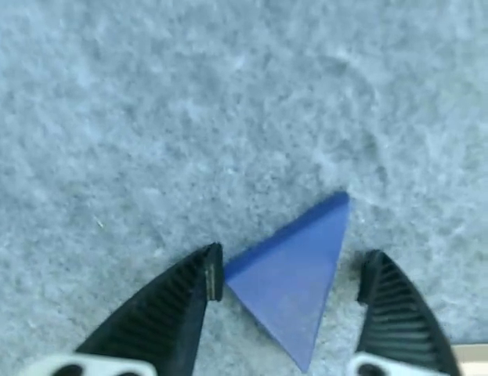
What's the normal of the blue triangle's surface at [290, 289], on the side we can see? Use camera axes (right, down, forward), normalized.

x=-0.01, y=0.30, z=-0.95

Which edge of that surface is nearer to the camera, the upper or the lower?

Upper.

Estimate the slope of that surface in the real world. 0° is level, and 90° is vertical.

2°.

